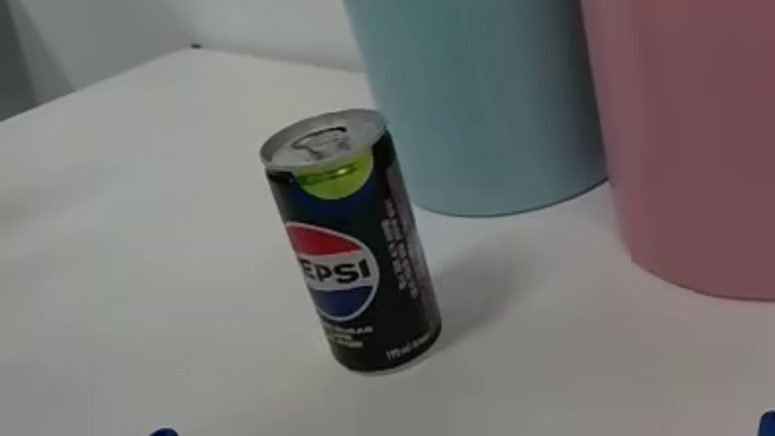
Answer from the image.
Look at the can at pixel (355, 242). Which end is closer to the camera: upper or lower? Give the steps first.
Ends: upper (317, 116); lower (392, 368)
Axis, lower to upper (right, down, forward): x=-0.24, y=-0.87, z=-0.43
Result: Upper.
